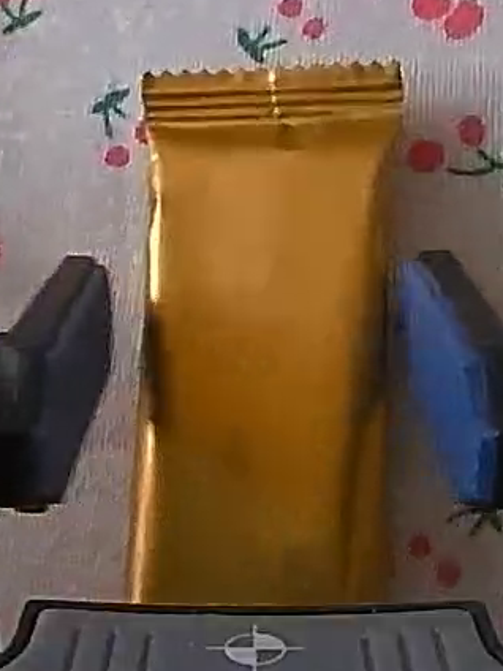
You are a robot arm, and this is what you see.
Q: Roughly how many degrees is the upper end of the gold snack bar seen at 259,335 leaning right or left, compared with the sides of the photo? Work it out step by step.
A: Ends: upper 271,59; lower 247,609
Result: Right by 3 degrees.
